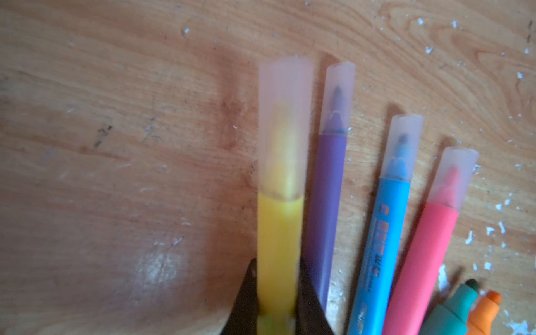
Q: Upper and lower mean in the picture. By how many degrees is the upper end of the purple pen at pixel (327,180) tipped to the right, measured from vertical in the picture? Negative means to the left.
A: 8
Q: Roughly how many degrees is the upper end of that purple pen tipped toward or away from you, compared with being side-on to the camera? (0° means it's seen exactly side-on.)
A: Away by 1 deg.
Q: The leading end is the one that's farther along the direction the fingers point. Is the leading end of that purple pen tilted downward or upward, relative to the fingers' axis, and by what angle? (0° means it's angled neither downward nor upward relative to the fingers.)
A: Up by 60 deg.
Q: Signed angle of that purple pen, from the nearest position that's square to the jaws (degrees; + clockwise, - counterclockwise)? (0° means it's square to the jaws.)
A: 11
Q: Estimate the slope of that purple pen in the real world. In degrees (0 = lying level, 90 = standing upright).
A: 1 deg.
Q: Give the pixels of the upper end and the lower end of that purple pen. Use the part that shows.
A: (344,61) and (310,305)
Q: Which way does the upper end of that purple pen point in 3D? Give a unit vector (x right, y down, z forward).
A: [0.16, -0.99, 0.03]
